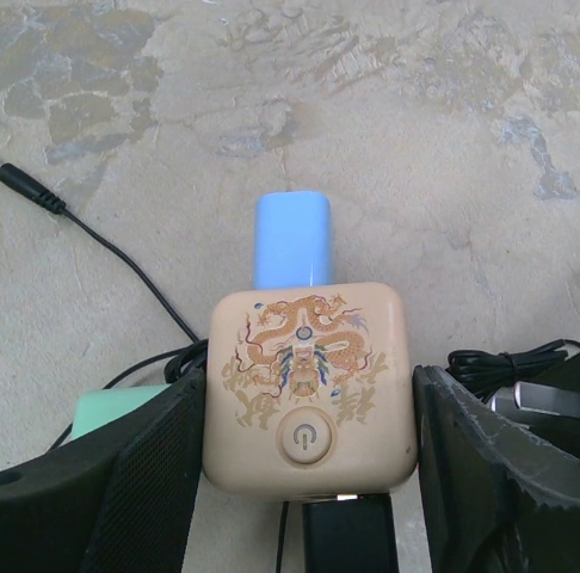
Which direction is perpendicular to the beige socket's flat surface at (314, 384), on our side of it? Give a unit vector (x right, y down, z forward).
[-0.15, -0.41, -0.90]
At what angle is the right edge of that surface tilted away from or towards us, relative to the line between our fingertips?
4° towards us
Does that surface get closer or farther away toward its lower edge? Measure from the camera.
Closer
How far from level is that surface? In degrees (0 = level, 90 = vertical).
20°
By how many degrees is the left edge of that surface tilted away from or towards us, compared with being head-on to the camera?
6° away from us
